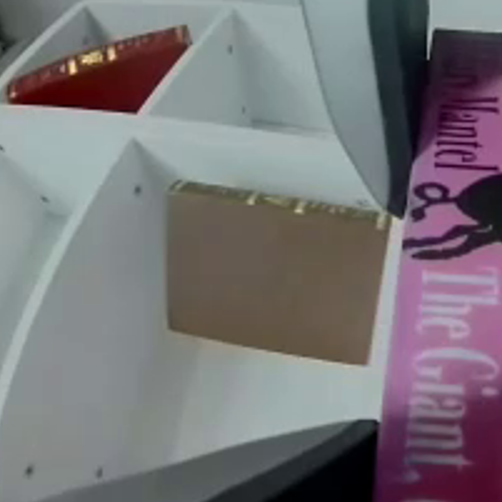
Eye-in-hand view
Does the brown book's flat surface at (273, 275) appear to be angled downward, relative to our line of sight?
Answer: Yes.
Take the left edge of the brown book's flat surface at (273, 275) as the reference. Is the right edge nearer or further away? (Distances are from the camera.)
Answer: Nearer.
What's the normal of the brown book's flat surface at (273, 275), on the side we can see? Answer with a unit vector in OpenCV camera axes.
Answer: (-0.35, 0.27, -0.90)
